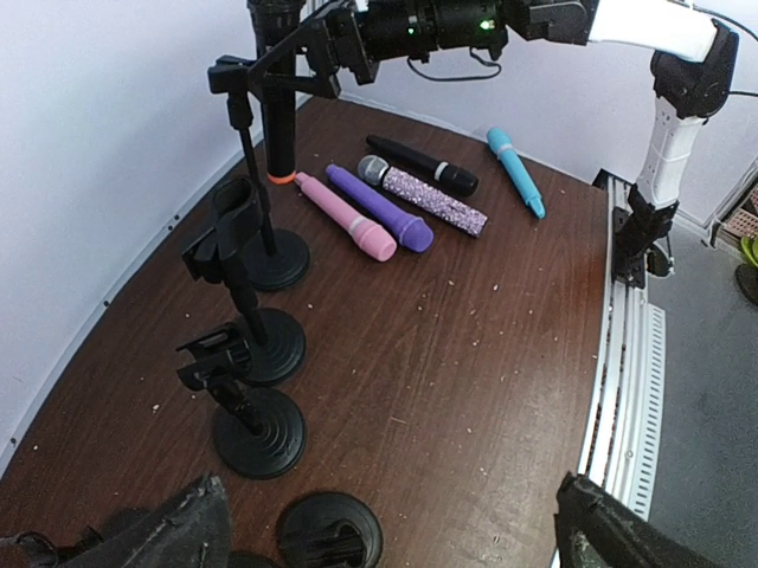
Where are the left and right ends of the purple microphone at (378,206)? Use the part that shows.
(327,166) and (429,247)

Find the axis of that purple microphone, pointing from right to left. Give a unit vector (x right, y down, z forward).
(-0.64, -0.61, 0.46)

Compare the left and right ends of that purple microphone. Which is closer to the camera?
right

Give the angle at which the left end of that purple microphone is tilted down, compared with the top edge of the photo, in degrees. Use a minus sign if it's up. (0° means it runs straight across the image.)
-39

